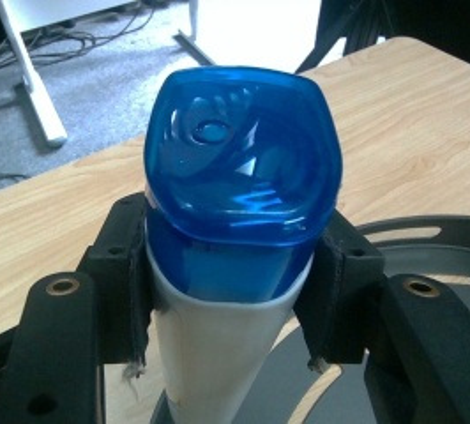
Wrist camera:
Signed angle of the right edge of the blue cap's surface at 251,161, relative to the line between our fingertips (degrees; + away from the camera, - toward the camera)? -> -2
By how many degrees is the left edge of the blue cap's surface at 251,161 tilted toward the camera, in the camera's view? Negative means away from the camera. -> 8
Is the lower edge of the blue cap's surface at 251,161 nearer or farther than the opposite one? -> nearer
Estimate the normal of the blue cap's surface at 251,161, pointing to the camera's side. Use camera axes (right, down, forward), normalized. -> [0.09, -0.34, -0.94]
